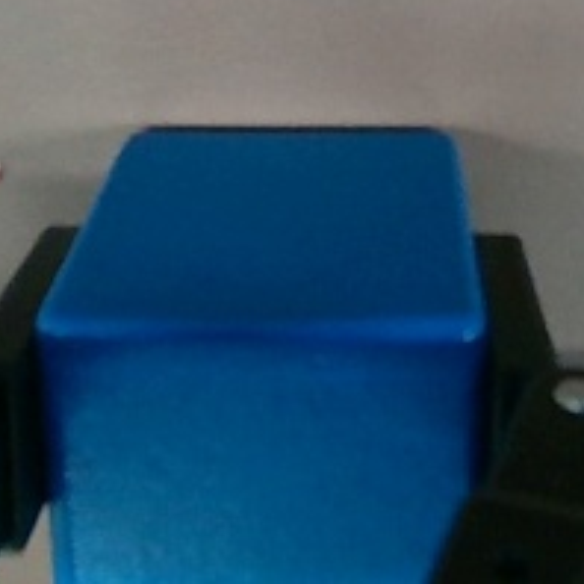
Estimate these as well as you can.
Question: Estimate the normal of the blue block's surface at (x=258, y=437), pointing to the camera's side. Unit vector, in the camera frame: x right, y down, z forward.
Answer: [-0.05, 0.50, -0.87]

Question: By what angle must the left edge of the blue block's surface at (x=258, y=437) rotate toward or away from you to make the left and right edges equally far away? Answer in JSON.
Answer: {"turn": "toward", "degrees": 5}

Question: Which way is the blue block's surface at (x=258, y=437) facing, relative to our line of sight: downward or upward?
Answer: Down

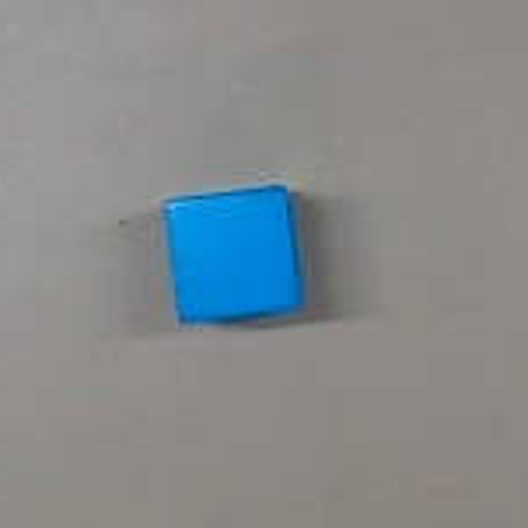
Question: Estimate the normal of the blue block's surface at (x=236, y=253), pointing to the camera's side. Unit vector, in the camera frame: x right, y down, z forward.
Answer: [-0.04, 0.02, -1.00]

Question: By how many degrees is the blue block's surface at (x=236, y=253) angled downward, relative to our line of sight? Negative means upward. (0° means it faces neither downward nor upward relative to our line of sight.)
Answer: 1

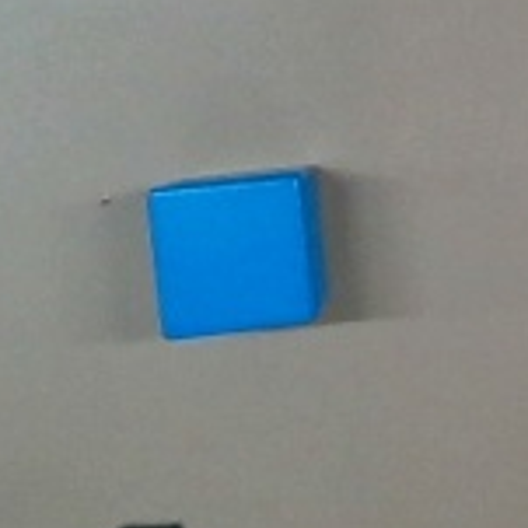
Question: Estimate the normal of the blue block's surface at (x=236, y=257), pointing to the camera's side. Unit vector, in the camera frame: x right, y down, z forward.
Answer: [-0.10, 0.11, -0.99]

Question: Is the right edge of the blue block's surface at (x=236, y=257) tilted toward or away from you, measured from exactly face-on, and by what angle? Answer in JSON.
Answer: {"direction": "toward", "degrees": 7}

